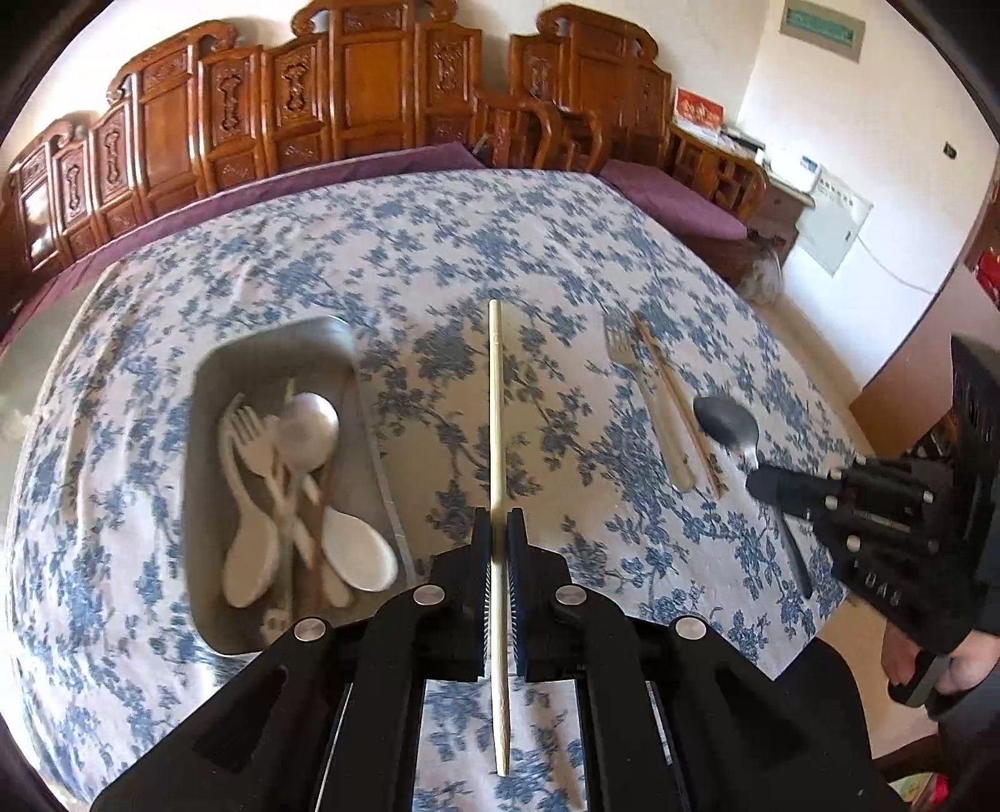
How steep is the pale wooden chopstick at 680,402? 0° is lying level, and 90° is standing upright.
0°

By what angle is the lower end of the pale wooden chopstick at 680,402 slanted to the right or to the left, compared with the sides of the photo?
right by 25°

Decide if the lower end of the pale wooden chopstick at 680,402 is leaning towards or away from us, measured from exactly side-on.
towards

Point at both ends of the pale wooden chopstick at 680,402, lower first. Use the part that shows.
721,497 and 633,311

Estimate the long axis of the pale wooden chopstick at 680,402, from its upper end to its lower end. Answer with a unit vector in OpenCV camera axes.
[0.14, 0.79, -0.59]

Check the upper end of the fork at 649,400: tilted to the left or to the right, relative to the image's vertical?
left

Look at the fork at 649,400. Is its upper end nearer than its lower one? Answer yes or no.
no

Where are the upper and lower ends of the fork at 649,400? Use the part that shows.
603,313 and 688,491

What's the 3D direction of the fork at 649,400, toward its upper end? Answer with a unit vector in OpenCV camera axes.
[-0.18, -0.79, 0.59]

